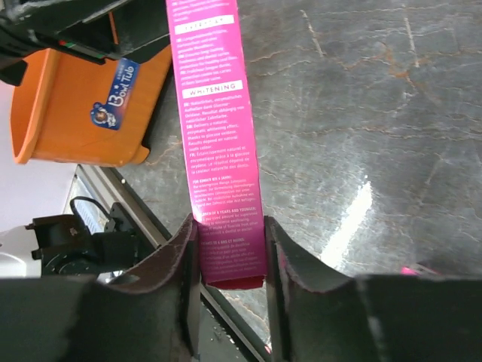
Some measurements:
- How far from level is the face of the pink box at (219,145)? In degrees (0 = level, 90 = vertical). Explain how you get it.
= Normal (right, down, forward): [-0.06, 0.02, -1.00]
Up: [-0.65, -0.08, -0.76]
Result: 38°.
